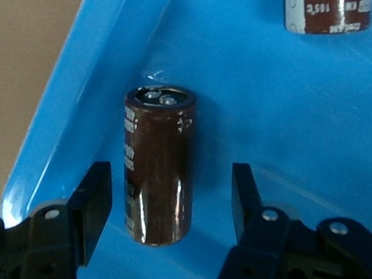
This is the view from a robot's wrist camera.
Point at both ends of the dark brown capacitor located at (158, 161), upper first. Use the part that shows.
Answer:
(160, 86) and (157, 245)
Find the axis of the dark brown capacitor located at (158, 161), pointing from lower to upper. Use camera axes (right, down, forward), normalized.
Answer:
x=0.03, y=-0.90, z=-0.43
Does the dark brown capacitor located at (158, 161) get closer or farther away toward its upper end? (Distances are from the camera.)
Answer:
closer
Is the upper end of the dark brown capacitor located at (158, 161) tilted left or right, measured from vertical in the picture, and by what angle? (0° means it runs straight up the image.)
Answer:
right by 1°
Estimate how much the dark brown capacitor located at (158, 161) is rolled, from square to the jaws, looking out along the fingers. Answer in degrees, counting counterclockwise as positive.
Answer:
-3
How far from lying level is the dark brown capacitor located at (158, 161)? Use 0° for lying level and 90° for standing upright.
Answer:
1°
